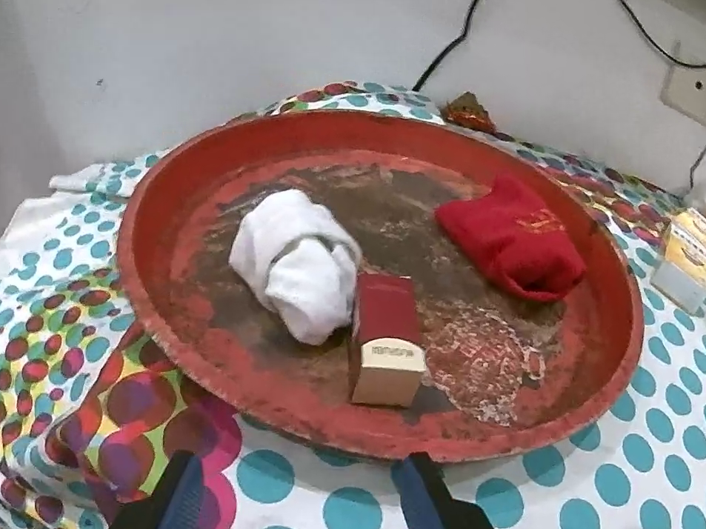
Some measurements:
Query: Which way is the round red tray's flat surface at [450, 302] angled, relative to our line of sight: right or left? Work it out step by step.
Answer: Normal (right, down, forward): (0.13, -0.76, -0.63)
Result: Right.
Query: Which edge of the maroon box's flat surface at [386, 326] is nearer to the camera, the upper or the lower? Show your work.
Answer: Normal (right, down, forward): (0.12, -0.78, -0.62)
Result: Lower.
